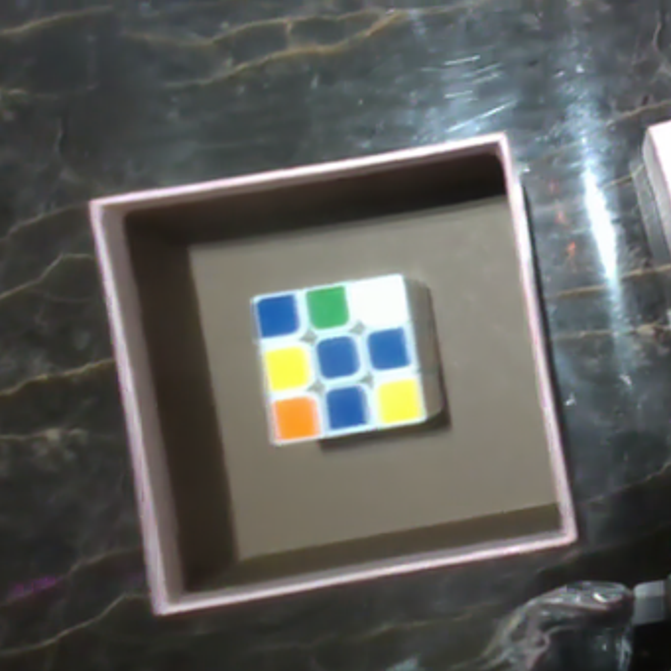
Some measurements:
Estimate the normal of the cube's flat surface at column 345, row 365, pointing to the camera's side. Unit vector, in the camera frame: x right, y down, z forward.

(-0.27, -0.03, -0.96)

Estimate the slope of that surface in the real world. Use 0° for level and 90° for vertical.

1 degree

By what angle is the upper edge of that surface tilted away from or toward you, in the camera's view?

0 degrees

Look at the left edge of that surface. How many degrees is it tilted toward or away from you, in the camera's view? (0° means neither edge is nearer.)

away by 15 degrees

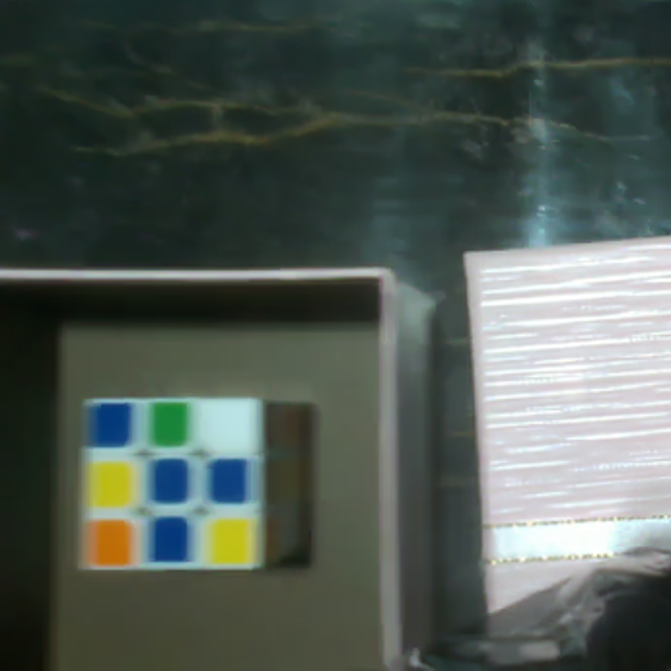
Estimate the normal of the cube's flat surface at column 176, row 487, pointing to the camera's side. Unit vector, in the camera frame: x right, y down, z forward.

(-0.28, -0.09, -0.95)

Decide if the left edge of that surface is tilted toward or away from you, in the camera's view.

away

